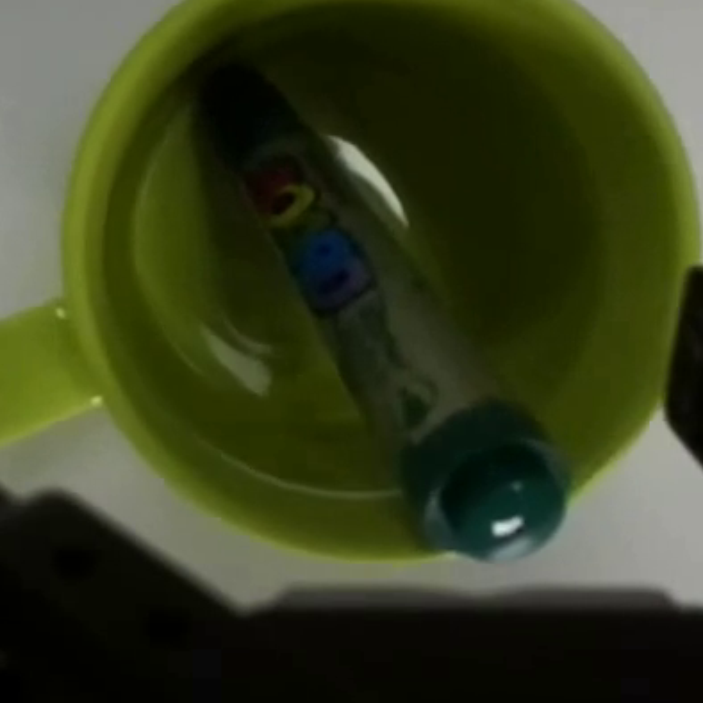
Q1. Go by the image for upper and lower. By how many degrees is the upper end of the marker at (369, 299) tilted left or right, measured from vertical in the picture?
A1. left by 34 deg

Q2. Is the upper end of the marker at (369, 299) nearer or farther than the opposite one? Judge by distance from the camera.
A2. farther

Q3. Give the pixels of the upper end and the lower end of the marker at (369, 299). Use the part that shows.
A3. (217, 69) and (536, 549)

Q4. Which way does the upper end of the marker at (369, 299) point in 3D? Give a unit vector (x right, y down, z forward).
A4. (-0.36, -0.61, 0.71)

